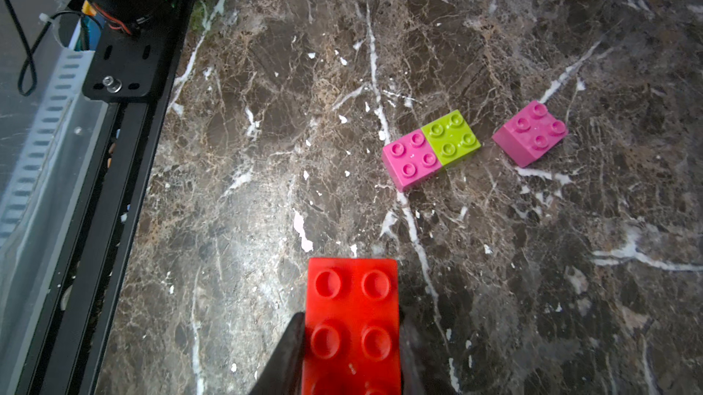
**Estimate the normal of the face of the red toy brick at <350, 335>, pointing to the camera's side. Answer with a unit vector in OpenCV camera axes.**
(-0.01, -0.21, -0.98)

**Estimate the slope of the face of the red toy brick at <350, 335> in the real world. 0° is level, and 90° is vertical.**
3 degrees

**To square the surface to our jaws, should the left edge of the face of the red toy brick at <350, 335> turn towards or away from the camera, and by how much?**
turn it 1 degree towards the camera

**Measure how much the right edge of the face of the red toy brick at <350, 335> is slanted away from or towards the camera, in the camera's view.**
1 degree towards

